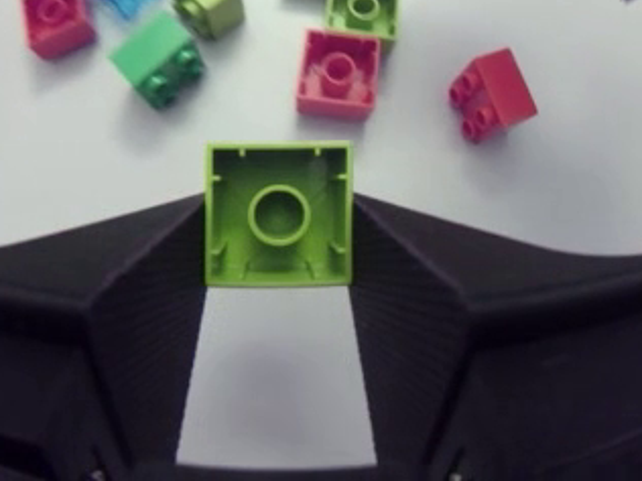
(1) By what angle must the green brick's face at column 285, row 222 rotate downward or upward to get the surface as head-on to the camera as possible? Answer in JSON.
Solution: {"turn": "up", "degrees": 4}
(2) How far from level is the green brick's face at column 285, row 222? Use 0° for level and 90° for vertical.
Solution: 8 degrees
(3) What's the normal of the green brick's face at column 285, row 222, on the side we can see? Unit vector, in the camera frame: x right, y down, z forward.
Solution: (0.10, 0.10, -0.99)
